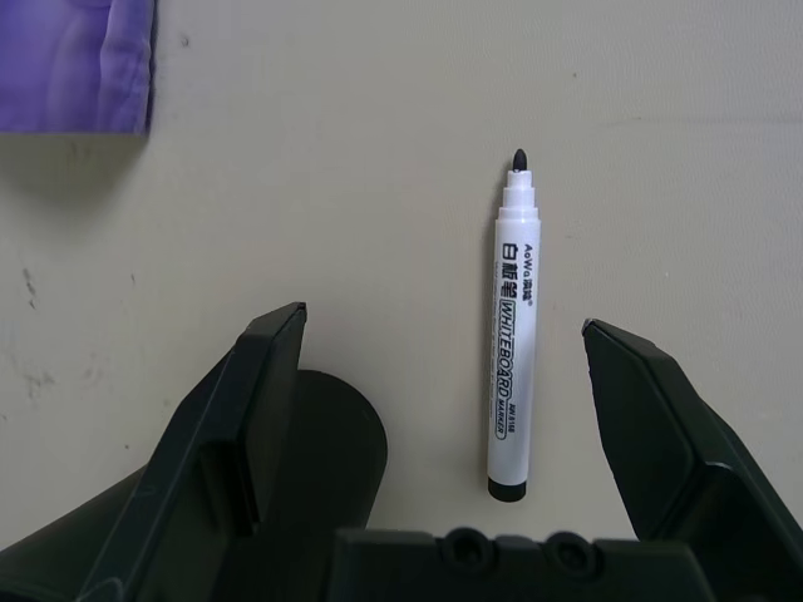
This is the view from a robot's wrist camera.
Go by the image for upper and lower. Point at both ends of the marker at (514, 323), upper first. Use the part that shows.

(521, 149) and (505, 501)

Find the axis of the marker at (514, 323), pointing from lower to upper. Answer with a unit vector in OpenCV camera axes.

(-0.02, -0.97, -0.25)

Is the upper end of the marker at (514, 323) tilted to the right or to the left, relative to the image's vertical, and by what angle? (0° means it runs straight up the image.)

3° right

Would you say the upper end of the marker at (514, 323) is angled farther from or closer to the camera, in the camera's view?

Closer

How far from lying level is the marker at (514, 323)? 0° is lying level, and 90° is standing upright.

1°

